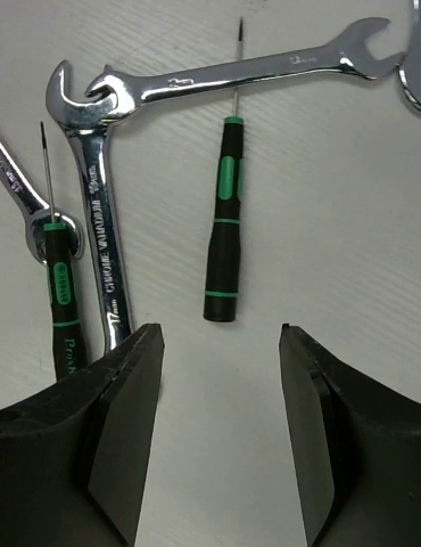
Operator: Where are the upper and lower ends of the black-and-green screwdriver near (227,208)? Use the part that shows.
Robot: (235,88) and (218,322)
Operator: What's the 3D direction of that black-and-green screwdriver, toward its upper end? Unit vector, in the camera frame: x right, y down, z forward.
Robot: [0.07, -1.00, -0.02]
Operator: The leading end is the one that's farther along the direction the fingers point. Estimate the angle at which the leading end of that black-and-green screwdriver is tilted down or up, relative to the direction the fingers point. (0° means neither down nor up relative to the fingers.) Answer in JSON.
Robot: {"direction": "up", "degrees": 42}
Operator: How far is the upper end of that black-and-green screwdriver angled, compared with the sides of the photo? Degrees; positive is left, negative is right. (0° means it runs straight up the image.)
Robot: -4
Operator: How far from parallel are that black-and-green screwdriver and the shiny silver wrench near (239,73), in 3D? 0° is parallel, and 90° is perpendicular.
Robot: 77 degrees
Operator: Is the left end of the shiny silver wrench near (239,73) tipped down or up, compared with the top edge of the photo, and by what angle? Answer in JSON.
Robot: {"direction": "down", "degrees": 10}
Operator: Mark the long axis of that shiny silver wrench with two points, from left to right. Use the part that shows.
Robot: (87,101) and (402,43)
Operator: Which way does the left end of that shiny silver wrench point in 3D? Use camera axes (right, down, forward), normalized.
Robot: [-0.98, 0.16, 0.08]
